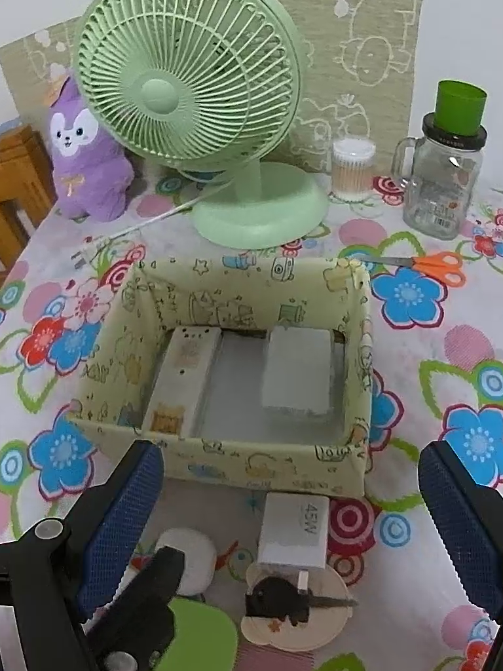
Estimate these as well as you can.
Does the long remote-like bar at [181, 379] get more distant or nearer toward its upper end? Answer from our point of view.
more distant
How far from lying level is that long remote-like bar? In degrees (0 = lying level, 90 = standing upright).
1°
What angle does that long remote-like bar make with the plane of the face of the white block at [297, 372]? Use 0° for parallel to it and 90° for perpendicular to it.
2°
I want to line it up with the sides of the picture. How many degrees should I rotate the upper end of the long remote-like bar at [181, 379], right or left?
turn it left by 16°
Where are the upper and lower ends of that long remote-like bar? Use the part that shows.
[198, 322] and [165, 437]
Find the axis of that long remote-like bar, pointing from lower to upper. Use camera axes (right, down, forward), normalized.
x=0.17, y=-0.80, z=0.58
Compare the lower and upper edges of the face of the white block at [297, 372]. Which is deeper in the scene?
the upper edge
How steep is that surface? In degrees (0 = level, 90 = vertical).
3°
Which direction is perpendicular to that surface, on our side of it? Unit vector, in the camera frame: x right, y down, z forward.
x=-0.09, y=-0.56, z=-0.82
